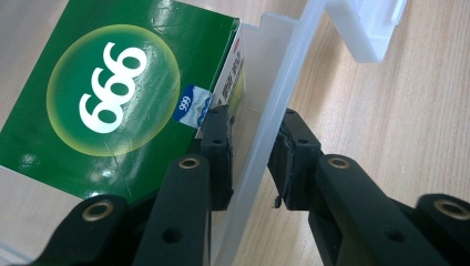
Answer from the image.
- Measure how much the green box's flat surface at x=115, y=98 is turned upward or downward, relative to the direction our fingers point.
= 28 deg up
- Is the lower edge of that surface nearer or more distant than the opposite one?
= Nearer
